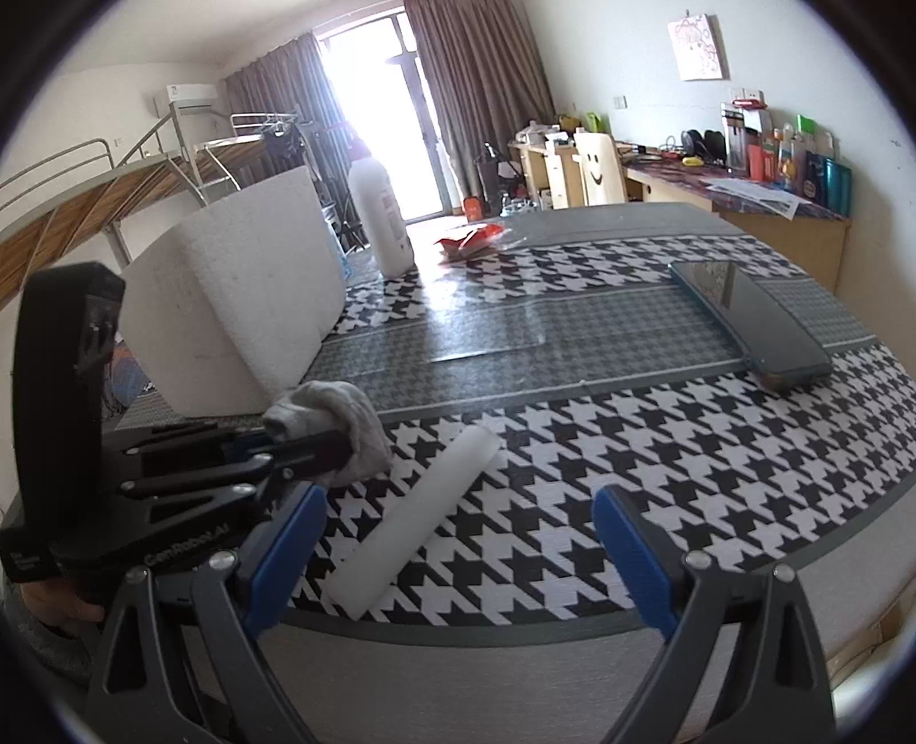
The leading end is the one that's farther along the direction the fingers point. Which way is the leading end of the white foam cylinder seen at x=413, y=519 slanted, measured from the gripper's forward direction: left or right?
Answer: Right
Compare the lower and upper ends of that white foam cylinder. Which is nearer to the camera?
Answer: The lower end
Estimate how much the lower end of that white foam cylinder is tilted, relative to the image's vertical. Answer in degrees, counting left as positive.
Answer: 40
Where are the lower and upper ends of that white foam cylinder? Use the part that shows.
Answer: x=338, y=607 and x=487, y=428
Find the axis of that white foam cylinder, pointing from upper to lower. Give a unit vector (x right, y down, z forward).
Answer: [-0.58, 0.61, -0.54]
